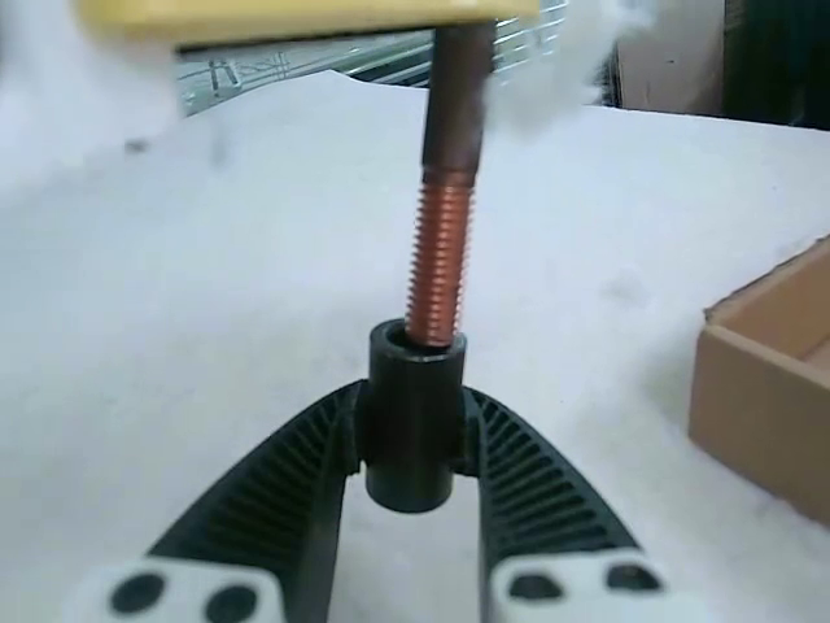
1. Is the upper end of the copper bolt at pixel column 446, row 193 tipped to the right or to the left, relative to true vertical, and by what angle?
To the right by 13 deg.
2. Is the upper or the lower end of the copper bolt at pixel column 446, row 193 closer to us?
The upper end.
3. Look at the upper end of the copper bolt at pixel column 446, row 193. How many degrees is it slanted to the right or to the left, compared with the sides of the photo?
To the right by 7 deg.
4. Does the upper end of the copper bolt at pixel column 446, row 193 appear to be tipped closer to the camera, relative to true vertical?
No.
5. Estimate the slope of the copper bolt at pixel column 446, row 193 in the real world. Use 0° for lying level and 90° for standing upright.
74 deg.
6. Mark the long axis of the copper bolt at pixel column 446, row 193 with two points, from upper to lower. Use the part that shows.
column 467, row 19 and column 429, row 346
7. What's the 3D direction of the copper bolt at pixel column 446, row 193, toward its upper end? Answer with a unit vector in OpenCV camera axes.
[0.09, -0.90, -0.42]
